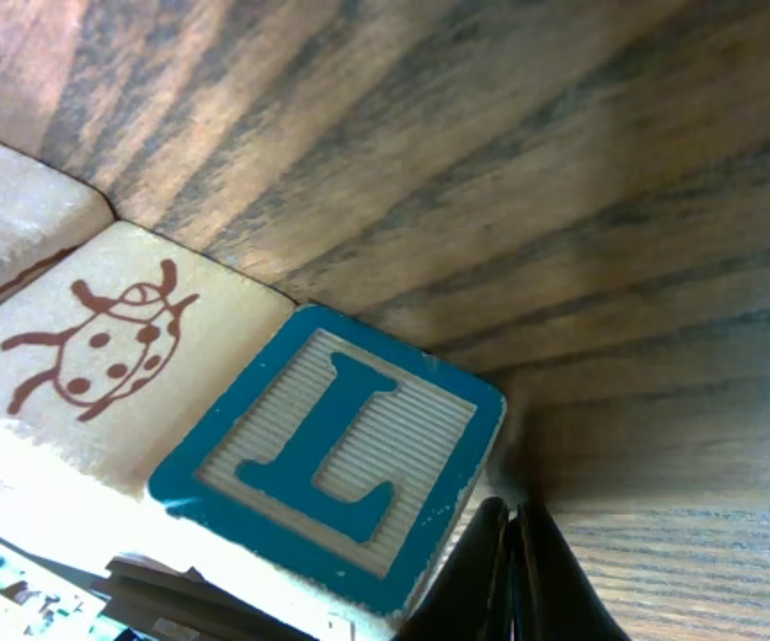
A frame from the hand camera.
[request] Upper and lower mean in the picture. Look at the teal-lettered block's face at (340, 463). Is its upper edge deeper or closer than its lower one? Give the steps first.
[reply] Normal (right, down, forward): [0.03, -0.50, -0.86]
Result: deeper
